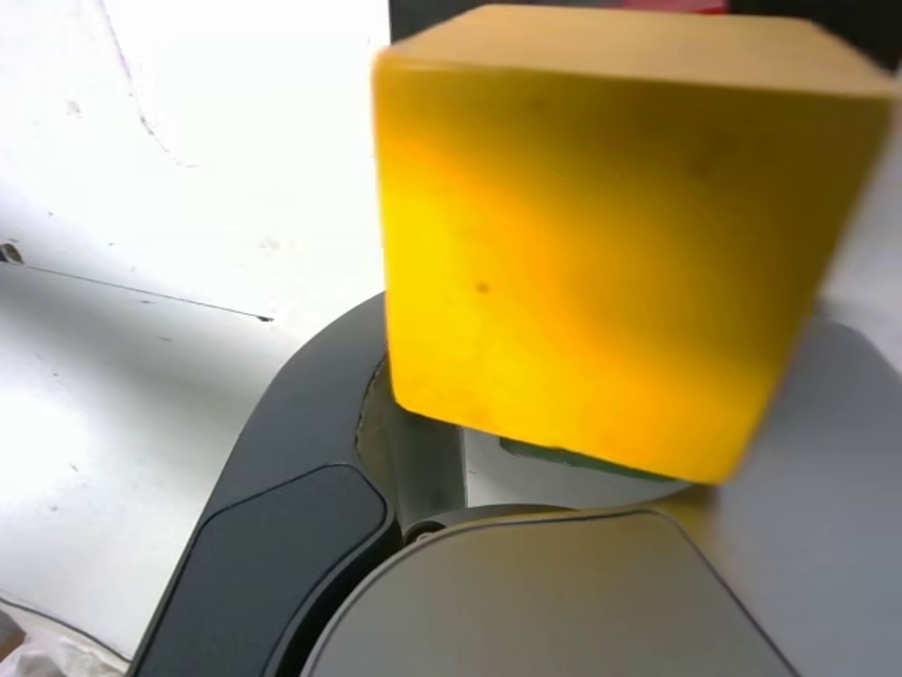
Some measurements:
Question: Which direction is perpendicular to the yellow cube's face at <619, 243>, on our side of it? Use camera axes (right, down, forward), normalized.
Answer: [-0.30, 0.56, -0.77]

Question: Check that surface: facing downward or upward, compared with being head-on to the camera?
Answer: Downward

